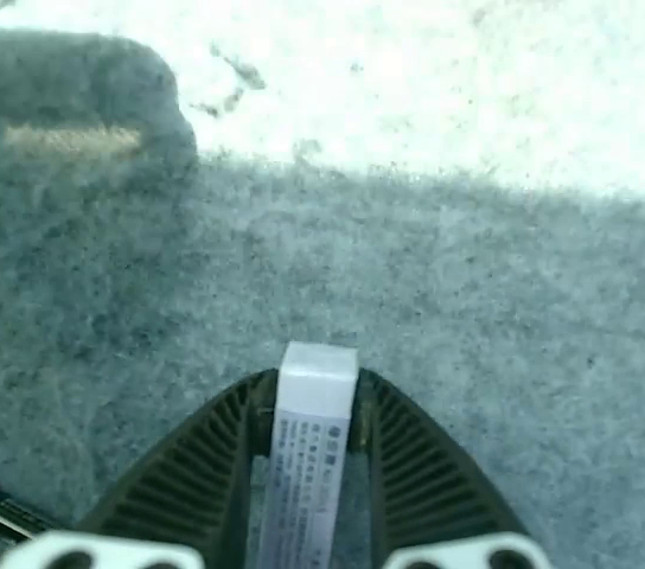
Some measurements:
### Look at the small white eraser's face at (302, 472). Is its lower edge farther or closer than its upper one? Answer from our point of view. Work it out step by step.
Normal (right, down, forward): (0.00, 0.18, -0.98)
Result: farther

